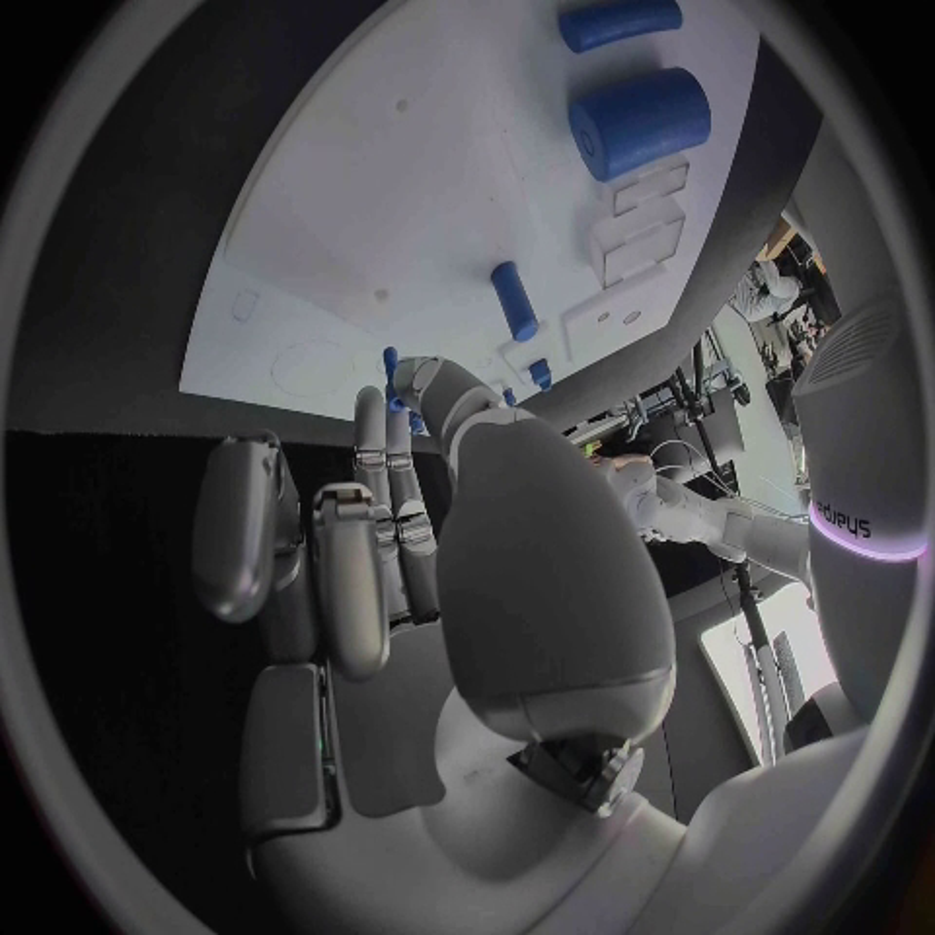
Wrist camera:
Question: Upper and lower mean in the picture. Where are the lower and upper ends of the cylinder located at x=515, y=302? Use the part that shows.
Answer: x=529, y=338 and x=500, y=265

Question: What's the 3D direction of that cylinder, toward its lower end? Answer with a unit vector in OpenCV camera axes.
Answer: [0.32, 0.94, -0.12]

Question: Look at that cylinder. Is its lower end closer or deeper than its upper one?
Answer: Closer.

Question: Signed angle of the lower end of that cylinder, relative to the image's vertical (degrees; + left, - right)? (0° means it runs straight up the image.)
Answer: -22

